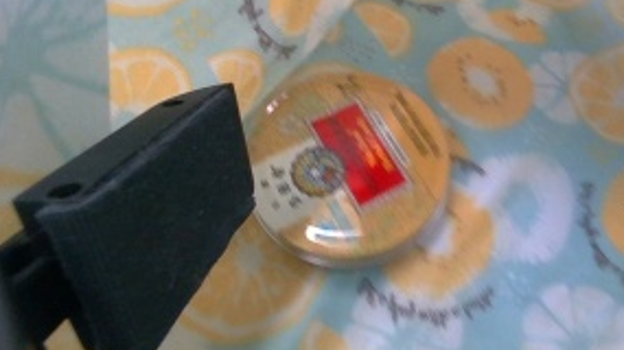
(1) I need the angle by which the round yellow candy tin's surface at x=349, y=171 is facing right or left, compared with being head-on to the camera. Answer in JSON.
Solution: {"direction": "left", "degrees": 2}
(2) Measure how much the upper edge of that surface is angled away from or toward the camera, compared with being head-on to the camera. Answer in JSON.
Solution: {"direction": "away", "degrees": 23}
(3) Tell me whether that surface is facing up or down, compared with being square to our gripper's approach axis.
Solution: up
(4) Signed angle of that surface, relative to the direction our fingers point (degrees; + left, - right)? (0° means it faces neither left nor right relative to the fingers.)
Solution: -13
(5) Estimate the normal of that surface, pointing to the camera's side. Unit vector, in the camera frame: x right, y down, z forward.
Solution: x=-0.10, y=-0.39, z=-0.92
